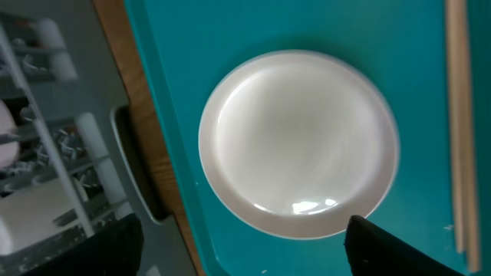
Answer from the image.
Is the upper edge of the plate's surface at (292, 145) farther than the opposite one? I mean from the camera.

no

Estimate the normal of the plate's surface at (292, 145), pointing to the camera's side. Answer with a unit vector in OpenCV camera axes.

(-0.29, 0.27, -0.92)

